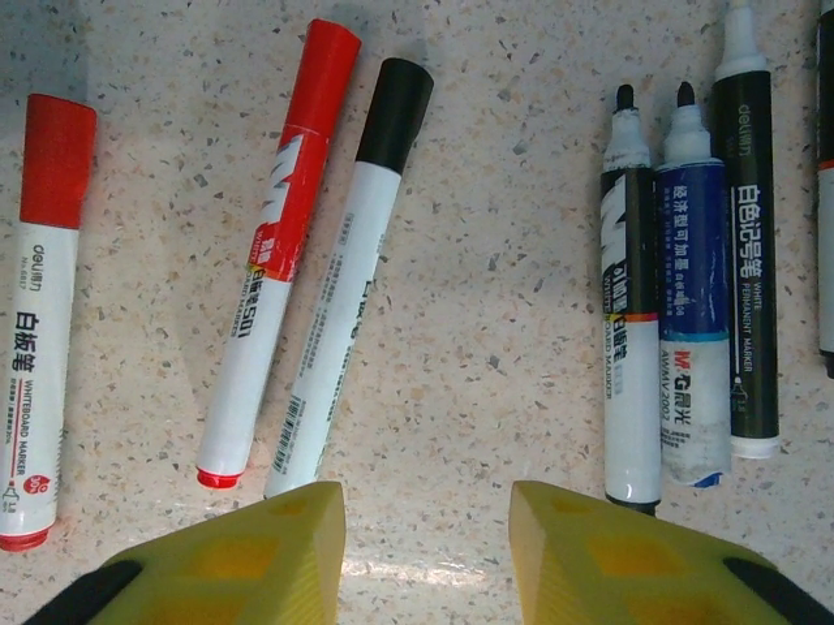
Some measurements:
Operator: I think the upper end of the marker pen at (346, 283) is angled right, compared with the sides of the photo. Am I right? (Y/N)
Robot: Y
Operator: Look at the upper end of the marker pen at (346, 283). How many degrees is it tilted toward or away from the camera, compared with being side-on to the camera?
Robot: 4° toward the camera
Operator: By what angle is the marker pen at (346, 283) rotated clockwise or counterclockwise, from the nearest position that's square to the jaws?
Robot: 19° clockwise
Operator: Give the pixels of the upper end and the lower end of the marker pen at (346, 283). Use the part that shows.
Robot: (410, 62) and (284, 500)
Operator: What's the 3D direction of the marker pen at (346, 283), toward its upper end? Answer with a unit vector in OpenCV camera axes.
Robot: (0.29, -0.95, -0.08)
